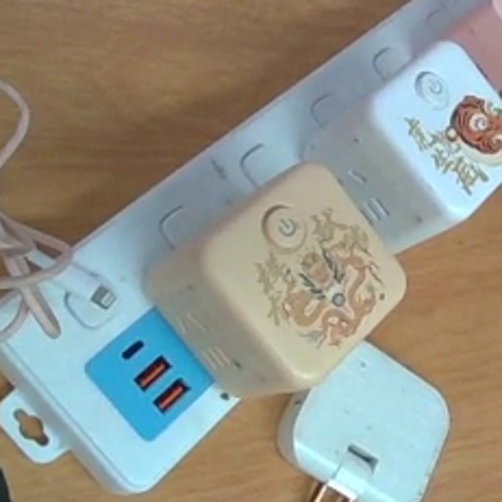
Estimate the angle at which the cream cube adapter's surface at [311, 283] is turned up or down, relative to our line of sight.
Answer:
11 degrees up
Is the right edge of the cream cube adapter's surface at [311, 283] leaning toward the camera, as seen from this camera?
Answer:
no
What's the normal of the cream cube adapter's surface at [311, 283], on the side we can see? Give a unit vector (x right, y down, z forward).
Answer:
(0.38, -0.20, -0.90)
